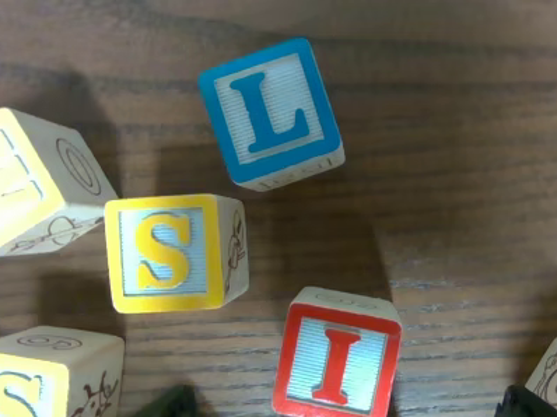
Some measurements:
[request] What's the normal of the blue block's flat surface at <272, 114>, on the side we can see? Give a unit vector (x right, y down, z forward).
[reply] [-0.18, -0.05, -0.98]
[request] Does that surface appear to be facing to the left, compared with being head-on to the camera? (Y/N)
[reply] Y
